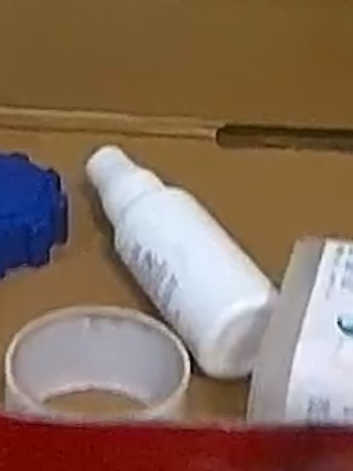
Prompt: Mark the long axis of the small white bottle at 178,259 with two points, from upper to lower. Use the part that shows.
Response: 96,150 and 260,367

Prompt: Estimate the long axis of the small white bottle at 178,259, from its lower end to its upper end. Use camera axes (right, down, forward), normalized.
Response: (-0.42, -0.54, 0.73)

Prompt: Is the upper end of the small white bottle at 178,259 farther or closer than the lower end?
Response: Farther.

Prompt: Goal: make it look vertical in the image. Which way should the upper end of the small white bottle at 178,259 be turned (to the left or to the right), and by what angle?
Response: Turn it to the right by 37 degrees.

